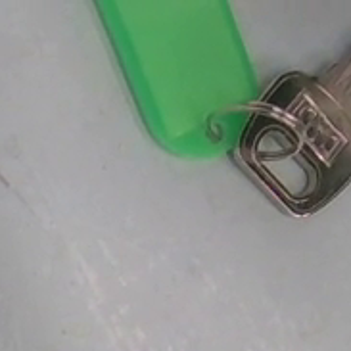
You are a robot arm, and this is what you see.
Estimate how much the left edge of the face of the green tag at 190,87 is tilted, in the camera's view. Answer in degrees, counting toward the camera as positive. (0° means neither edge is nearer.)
22

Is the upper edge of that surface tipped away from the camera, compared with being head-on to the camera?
yes

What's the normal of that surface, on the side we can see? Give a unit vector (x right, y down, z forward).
[0.36, -0.14, -0.92]

